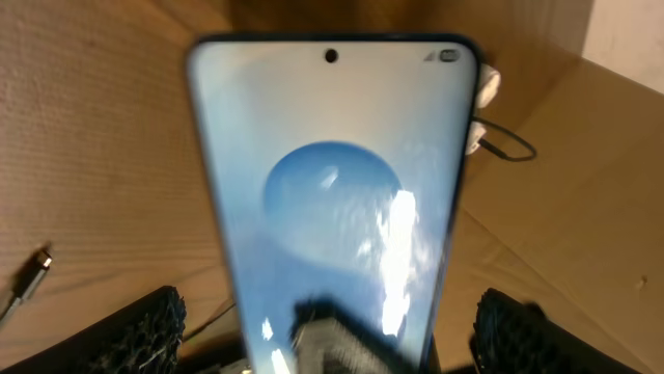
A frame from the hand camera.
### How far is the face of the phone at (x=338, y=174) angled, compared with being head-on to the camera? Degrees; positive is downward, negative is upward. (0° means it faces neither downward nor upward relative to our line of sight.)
28

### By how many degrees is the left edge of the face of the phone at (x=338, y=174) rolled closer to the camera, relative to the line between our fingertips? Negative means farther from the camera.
-3

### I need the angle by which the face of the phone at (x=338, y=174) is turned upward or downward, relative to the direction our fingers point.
4 degrees downward

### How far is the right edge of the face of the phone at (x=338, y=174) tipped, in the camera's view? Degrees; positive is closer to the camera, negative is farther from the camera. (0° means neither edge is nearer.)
3

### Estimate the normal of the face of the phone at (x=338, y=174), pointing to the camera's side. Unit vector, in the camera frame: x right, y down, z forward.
[-0.07, 0.50, -0.86]

